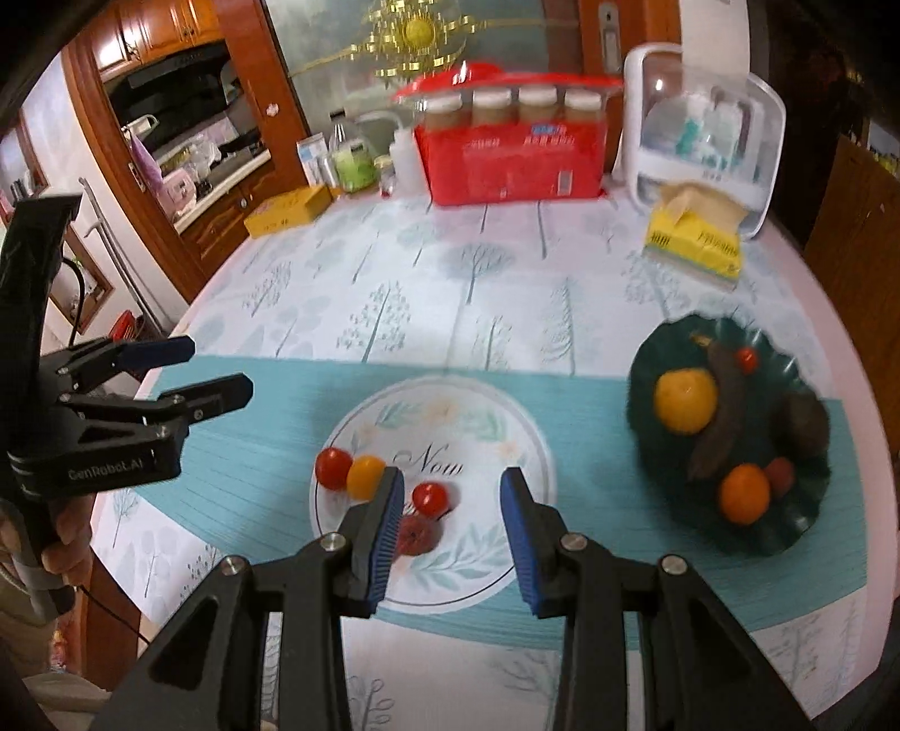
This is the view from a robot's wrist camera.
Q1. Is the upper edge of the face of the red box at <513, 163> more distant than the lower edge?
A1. No.

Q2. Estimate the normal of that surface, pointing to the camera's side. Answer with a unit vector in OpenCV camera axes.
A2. x=-0.01, y=0.85, z=-0.52

